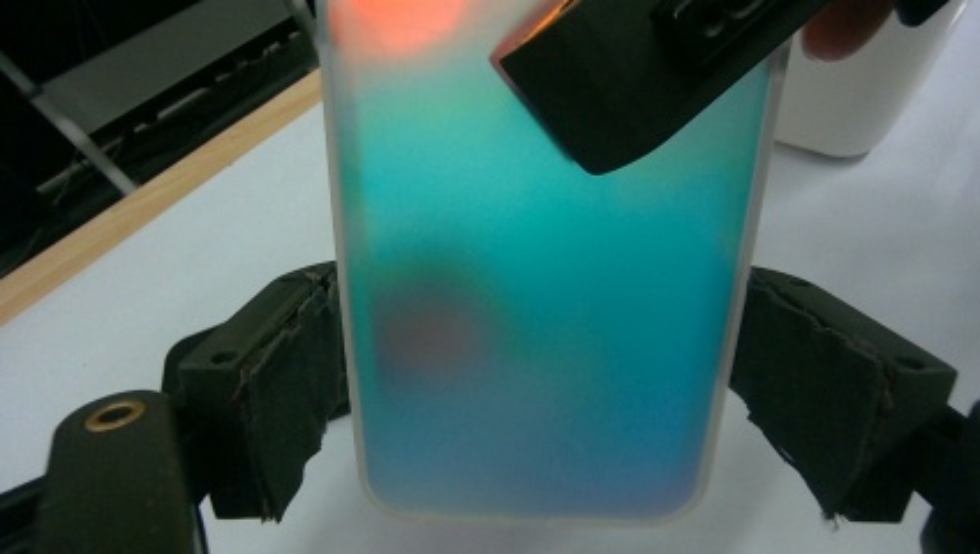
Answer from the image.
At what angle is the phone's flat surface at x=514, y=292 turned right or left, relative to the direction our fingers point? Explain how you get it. Normal (right, down, forward): [-0.04, 0.33, -0.94]
Fingers: [0.00, -0.30, 0.95]
Result: 3 degrees left.
